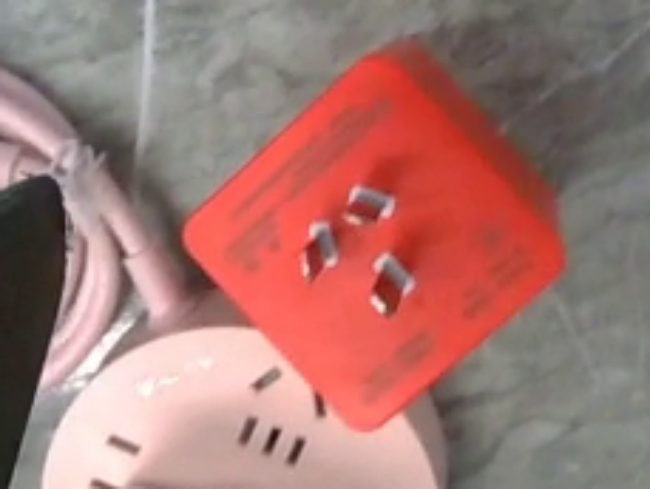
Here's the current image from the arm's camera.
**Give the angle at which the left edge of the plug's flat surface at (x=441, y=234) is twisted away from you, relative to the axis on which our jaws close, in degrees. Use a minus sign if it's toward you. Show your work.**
Normal (right, down, forward): x=-0.17, y=0.26, z=-0.95
Line between the fingertips: x=1.00, y=0.01, z=-0.09
Result: 5

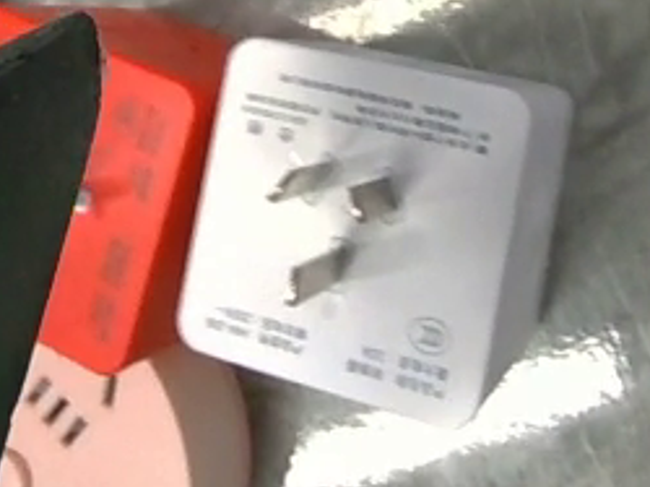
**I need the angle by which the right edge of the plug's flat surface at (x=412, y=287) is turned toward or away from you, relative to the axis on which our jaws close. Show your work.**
Normal (right, down, forward): x=-0.35, y=0.16, z=-0.92
Line between the fingertips: x=0.99, y=0.02, z=-0.10
Result: 15 deg toward

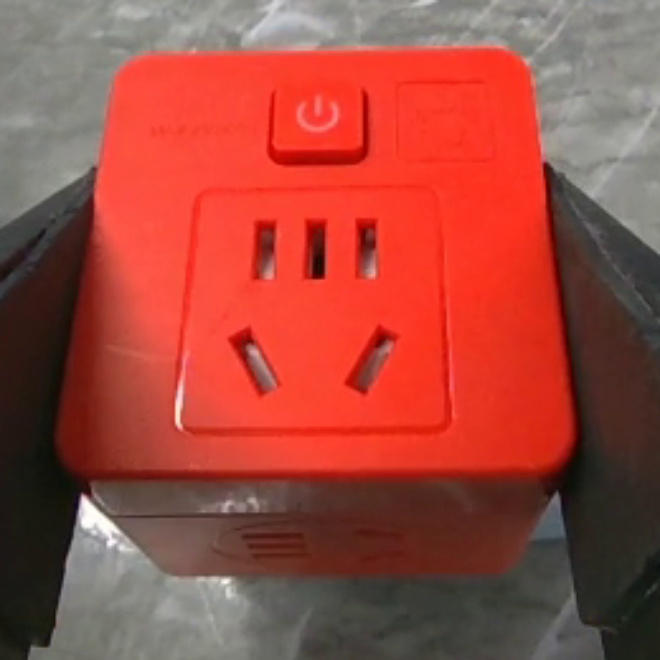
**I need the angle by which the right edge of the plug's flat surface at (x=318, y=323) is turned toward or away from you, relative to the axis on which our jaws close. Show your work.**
Normal (right, down, forward): x=-0.05, y=-0.41, z=-0.91
Line between the fingertips: x=1.00, y=0.01, z=-0.04
Result: 1 deg toward

